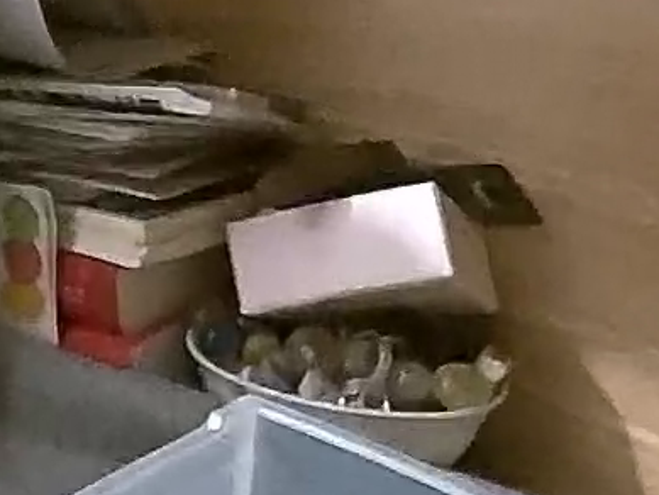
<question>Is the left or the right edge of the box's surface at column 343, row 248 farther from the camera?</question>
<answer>Left</answer>
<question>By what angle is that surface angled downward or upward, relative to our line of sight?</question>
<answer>8° up</answer>
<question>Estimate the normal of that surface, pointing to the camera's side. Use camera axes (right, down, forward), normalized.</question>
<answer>(-0.35, -0.13, -0.93)</answer>
